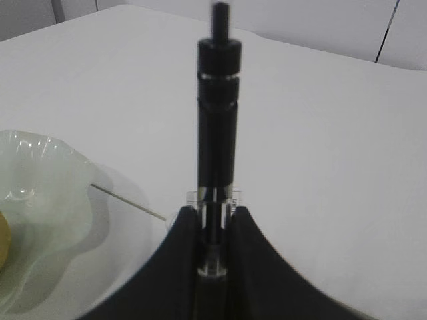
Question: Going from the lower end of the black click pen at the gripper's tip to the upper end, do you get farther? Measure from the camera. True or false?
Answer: False.

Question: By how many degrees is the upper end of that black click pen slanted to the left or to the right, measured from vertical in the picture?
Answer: To the right by 2°.

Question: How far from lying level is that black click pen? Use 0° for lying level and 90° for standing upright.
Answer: 79°.

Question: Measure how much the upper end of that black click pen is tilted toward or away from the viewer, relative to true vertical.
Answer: Away from the viewer by 11°.

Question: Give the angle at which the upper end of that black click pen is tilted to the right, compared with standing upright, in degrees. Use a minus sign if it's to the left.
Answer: -1

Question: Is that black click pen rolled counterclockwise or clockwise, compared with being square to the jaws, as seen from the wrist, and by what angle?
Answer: Clockwise by 1°.

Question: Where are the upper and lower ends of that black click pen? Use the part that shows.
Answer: (221, 0) and (211, 275)

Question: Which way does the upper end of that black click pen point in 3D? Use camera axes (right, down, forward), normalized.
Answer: [0.03, -0.87, -0.48]

